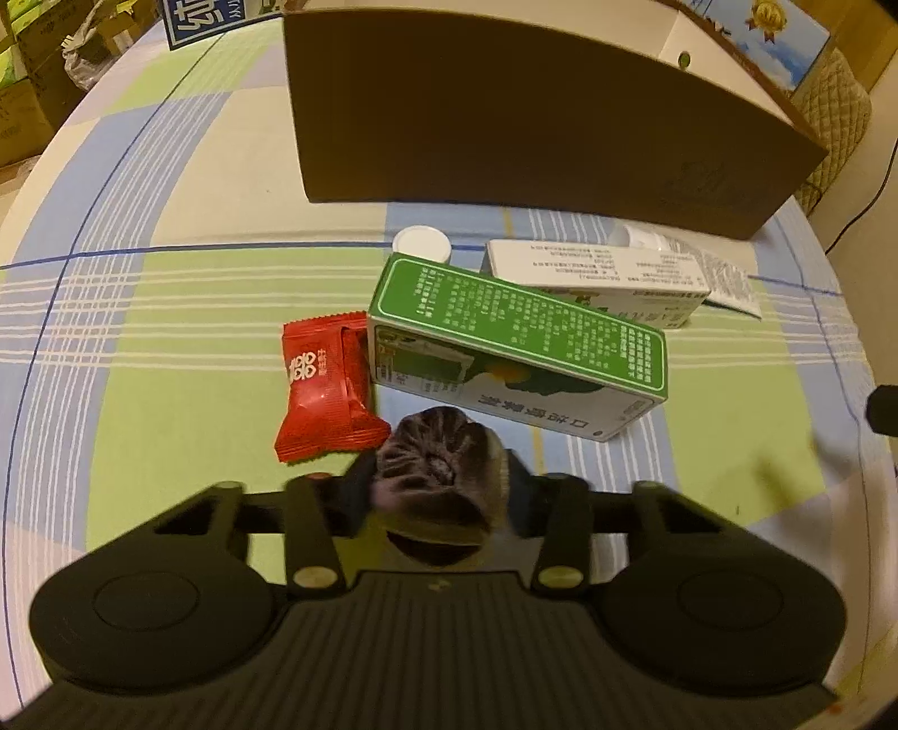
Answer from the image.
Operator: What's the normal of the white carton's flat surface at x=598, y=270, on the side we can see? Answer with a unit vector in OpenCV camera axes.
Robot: (0.14, -0.38, -0.91)
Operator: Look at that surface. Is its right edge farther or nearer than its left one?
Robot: Farther.
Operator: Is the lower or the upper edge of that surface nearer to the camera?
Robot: The lower edge.
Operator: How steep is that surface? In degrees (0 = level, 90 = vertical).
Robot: 1°.
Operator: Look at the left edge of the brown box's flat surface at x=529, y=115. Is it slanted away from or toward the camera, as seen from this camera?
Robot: Toward the camera.
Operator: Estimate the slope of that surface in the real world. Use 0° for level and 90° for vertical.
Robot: 89°.
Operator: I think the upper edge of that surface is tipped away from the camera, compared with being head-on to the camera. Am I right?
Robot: No.
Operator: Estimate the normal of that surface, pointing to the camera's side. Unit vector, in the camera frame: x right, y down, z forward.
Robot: (0.07, 0.93, -0.36)
